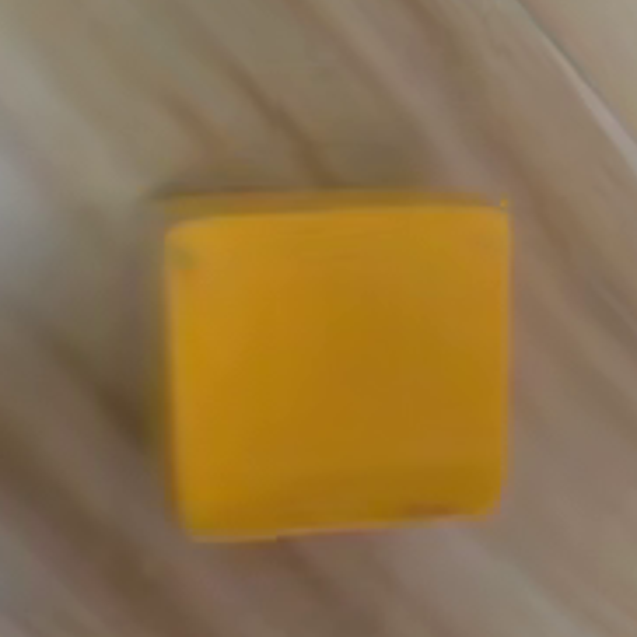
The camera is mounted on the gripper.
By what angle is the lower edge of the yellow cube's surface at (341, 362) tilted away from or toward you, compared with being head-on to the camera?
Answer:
away from me by 13°
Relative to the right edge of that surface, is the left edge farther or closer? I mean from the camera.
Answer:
closer
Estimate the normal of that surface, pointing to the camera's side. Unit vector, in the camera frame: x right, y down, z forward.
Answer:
(0.23, 0.19, -0.96)
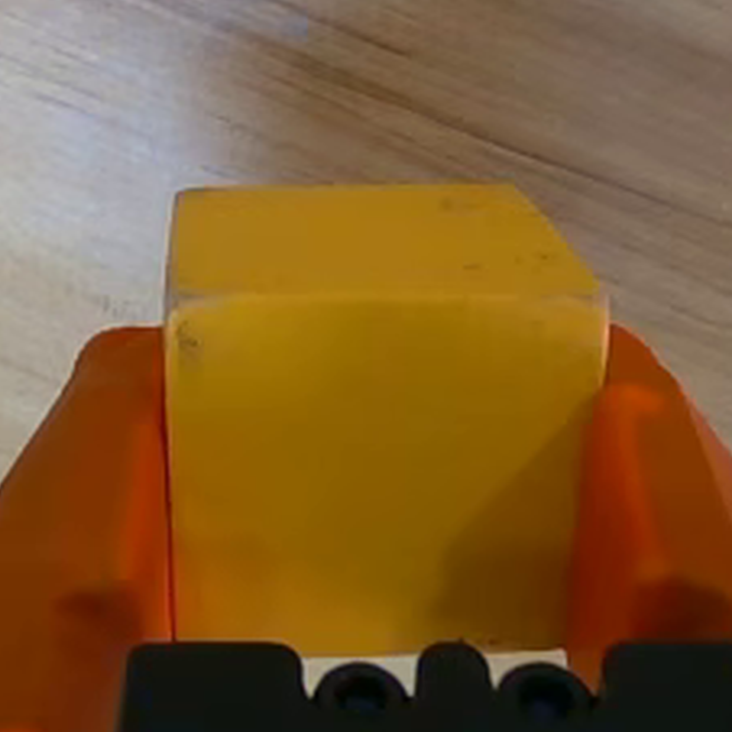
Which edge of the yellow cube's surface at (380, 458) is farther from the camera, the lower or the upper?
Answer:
the lower edge
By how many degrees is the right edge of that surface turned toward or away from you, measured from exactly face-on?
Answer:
away from me by 7°
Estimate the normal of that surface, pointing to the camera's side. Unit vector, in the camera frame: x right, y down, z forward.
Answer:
(0.09, 0.42, -0.90)
